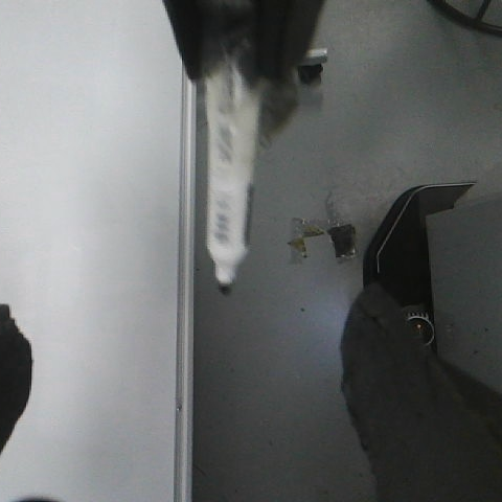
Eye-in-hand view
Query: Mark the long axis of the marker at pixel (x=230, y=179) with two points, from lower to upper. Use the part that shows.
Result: (x=223, y=291) and (x=237, y=62)
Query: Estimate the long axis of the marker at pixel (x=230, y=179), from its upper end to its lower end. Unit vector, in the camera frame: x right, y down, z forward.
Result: [-0.08, 0.75, 0.65]
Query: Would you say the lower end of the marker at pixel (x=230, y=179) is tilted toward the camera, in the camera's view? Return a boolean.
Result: false
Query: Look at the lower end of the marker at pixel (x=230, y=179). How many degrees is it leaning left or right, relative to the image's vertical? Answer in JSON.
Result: {"direction": "left", "degrees": 4}
